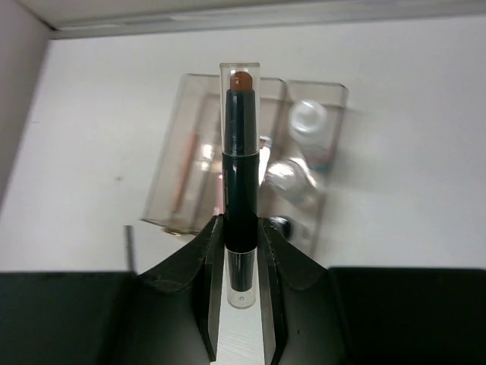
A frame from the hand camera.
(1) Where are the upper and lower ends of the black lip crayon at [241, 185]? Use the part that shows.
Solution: [240, 64] and [241, 308]
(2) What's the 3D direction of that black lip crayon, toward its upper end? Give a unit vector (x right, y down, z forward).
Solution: (0.00, -0.94, -0.34)
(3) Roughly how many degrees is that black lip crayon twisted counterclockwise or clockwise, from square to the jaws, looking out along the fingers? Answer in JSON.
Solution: {"direction": "none", "degrees": 0}
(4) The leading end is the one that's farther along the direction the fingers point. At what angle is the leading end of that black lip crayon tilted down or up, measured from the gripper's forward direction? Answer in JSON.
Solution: {"direction": "up", "degrees": 61}
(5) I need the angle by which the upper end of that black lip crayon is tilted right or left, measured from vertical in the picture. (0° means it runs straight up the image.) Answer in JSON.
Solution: {"direction": "none", "degrees": 0}
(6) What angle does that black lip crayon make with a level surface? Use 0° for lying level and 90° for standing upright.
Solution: 30°
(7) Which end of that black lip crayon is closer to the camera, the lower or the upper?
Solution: Upper
